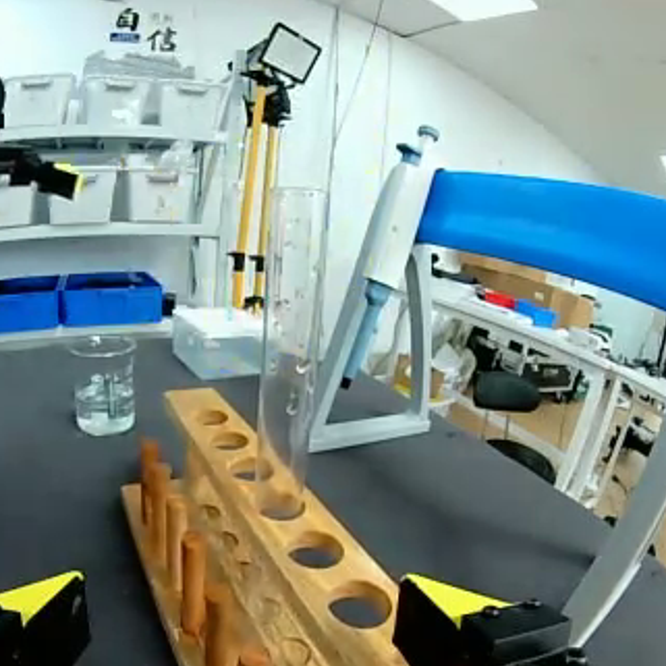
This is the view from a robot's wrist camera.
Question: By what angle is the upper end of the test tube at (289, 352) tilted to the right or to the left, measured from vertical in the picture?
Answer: right by 3 deg

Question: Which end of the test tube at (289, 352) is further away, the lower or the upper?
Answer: lower

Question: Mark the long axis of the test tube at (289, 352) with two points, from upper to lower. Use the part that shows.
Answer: (297, 188) and (277, 518)

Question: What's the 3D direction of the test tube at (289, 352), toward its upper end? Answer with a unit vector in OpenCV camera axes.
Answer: [0.09, -0.97, -0.23]

